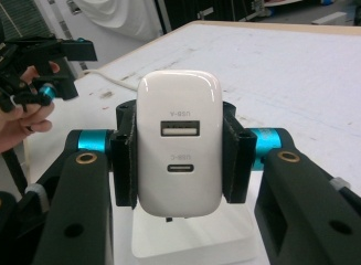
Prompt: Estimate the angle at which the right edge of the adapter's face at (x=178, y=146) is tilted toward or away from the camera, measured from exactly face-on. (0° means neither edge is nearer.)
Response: Away from the camera by 2 degrees

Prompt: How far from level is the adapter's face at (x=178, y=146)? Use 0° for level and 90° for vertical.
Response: 57 degrees

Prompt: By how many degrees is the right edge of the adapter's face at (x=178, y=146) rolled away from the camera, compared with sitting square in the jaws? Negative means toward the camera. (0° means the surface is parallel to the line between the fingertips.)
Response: -4

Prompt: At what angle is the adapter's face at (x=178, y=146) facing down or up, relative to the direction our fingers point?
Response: Up by 15 degrees

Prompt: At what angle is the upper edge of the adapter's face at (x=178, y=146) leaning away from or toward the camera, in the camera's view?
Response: Toward the camera by 6 degrees

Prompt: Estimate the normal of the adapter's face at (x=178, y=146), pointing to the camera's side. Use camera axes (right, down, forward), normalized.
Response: x=0.05, y=0.04, z=-1.00

